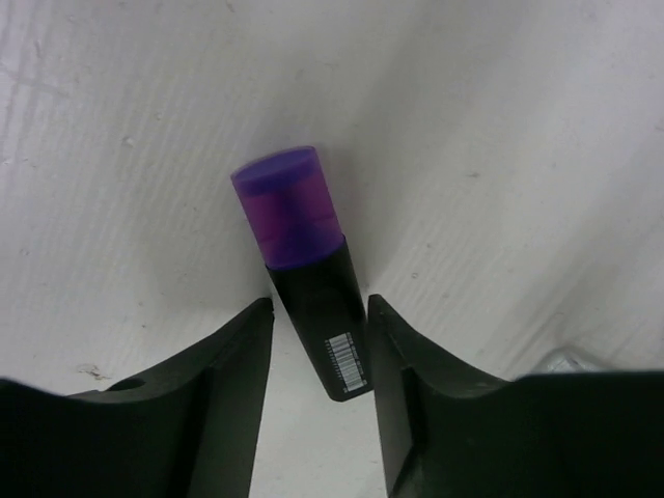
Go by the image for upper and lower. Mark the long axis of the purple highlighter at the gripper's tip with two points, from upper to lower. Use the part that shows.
(273, 154) and (354, 397)
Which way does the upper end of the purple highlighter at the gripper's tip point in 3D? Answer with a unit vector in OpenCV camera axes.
x=-0.25, y=-0.84, z=-0.48
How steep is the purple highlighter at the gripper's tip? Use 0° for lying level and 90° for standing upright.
2°.
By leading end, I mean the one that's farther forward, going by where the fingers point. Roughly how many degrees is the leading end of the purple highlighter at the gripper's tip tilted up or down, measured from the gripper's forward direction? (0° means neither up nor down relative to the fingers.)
Up by 70°.
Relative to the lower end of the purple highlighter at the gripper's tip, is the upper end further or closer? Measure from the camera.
Closer.
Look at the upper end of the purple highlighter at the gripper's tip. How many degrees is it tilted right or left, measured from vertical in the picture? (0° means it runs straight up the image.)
Left by 18°.
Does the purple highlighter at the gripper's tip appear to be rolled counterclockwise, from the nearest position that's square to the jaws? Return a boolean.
True
